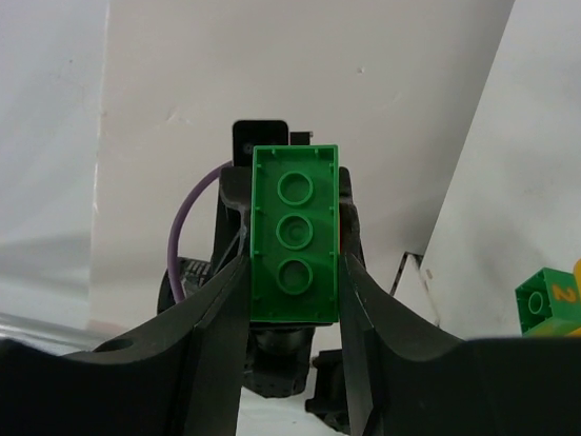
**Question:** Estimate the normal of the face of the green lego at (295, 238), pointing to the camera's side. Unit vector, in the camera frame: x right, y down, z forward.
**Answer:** x=-0.09, y=-0.25, z=-0.96

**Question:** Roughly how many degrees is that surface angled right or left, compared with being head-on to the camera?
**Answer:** 5 deg left

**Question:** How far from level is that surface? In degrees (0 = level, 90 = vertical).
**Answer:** 81 deg

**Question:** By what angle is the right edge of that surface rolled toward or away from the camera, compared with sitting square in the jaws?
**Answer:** 2 deg toward

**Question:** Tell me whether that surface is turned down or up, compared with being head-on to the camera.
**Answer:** Up

